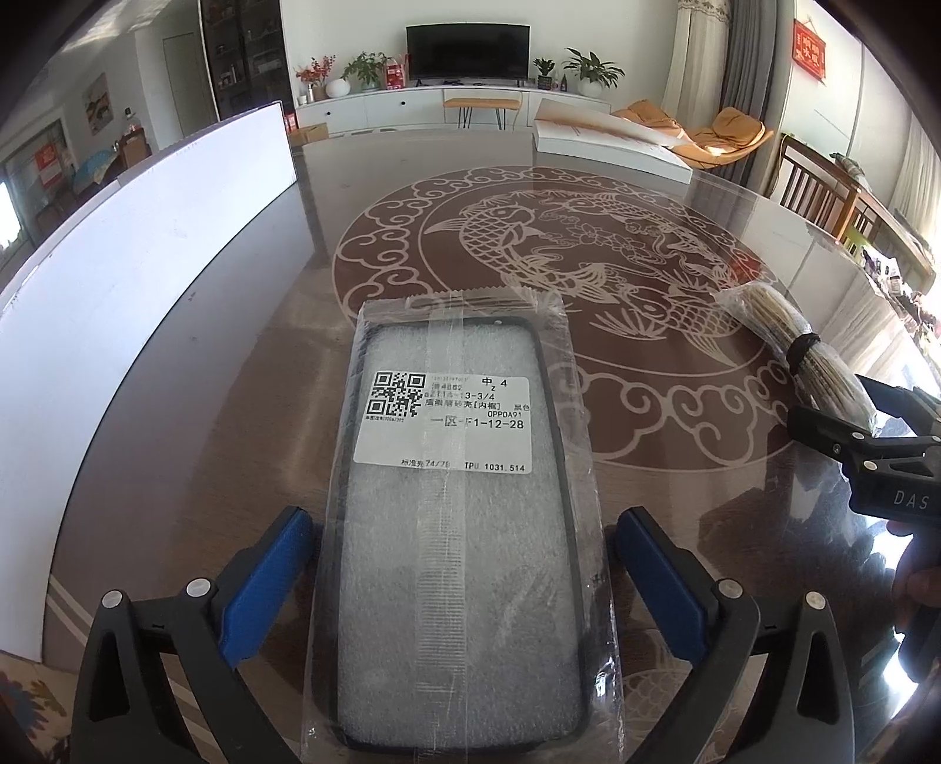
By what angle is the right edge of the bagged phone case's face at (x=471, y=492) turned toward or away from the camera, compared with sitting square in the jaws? 1 deg toward.
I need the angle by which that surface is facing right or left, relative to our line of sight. 1 deg right.
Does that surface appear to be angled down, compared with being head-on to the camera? Nope.
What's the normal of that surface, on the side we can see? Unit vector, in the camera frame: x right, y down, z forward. [0.01, -0.63, -0.78]
